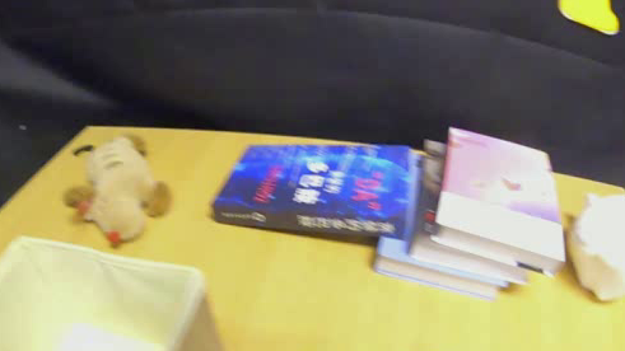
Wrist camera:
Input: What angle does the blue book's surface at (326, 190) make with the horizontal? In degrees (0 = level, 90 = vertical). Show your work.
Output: Normal (right, down, forward): (-0.13, -0.81, -0.57)
Up: (-0.01, -0.83, -0.56)
Result: 7°
